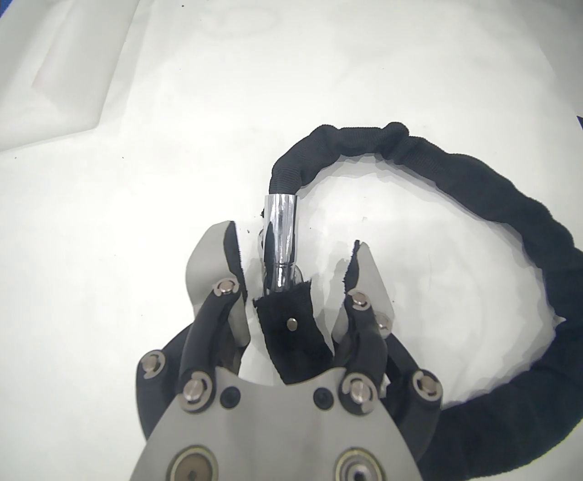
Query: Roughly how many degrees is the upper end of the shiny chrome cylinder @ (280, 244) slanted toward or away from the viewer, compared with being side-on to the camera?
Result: Away by 10 deg
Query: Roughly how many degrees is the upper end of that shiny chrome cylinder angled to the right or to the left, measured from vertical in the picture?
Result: 0 deg
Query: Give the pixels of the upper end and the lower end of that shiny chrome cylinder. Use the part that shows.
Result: (280, 194) and (279, 293)
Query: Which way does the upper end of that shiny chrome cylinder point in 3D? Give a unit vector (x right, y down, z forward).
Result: x=0.00, y=-0.98, z=0.19
